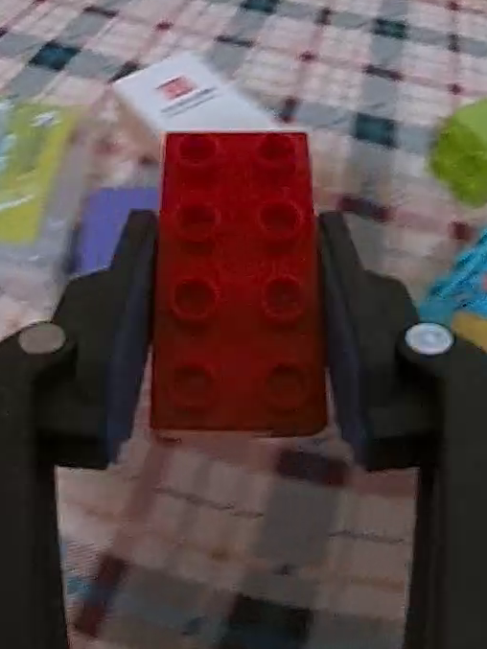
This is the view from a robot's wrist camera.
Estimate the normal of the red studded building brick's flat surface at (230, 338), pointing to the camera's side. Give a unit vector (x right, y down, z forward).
x=0.05, y=-0.21, z=-0.98
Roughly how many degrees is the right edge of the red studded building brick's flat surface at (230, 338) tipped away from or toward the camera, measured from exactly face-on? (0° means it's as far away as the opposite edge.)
2 degrees away from the camera
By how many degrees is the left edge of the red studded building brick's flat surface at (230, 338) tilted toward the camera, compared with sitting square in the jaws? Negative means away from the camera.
1
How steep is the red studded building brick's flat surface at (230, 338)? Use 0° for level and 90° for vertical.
20 degrees
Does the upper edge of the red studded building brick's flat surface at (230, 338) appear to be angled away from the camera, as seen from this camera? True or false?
true
